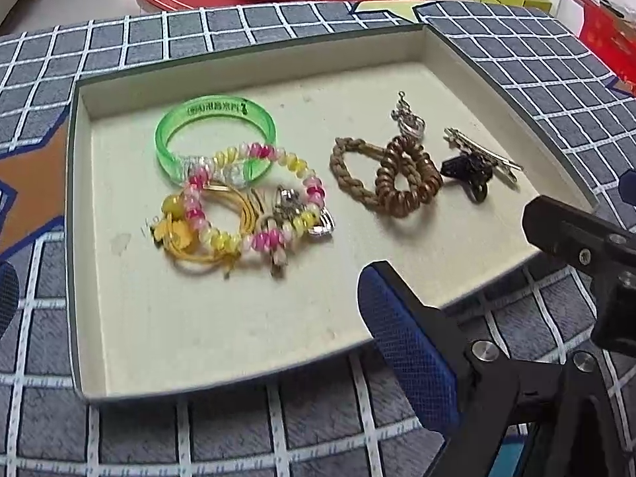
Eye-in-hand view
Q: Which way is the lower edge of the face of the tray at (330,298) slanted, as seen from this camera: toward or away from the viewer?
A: toward
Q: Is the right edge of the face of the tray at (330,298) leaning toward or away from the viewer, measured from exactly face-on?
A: away
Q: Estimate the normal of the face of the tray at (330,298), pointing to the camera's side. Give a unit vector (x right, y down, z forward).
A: [0.14, -0.54, -0.83]
